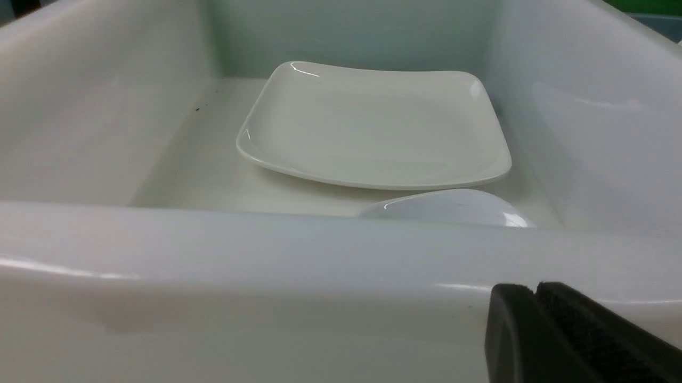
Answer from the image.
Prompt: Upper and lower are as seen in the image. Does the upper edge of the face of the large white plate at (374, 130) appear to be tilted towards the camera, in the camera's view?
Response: nope

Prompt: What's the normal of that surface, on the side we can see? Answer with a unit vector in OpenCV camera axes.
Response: x=0.01, y=-0.80, z=-0.60

